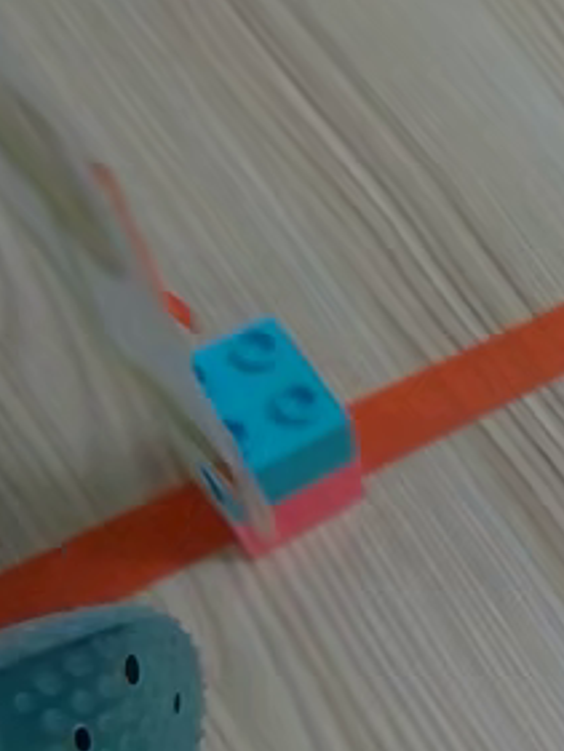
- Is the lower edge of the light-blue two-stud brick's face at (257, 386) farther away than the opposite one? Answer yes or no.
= no
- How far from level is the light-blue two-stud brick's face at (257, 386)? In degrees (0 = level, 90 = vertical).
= 4 degrees
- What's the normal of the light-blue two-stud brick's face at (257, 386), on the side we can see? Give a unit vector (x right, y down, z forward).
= [-0.08, -0.50, -0.86]
